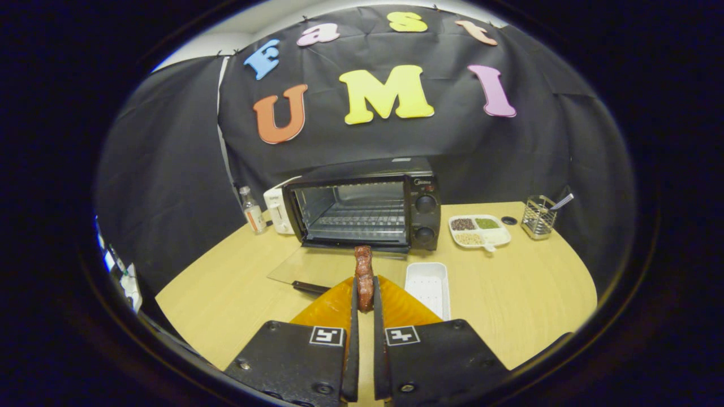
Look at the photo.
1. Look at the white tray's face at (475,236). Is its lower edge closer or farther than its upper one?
Closer.
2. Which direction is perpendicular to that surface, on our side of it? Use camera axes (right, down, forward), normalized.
[-0.15, -0.91, -0.38]
